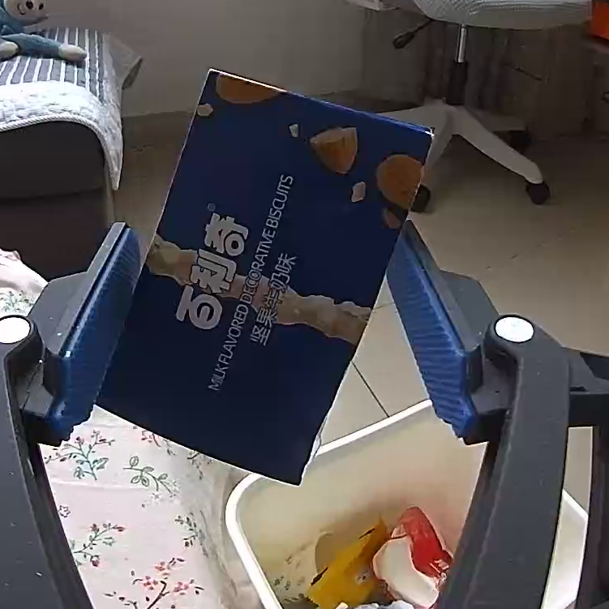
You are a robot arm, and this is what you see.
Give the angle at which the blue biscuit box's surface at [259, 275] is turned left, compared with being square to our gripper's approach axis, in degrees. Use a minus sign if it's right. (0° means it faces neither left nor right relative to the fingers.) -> 7
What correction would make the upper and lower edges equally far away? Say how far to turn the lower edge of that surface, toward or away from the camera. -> turn it 5 degrees toward the camera
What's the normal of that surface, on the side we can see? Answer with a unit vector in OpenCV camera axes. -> (-0.03, 0.15, -0.99)
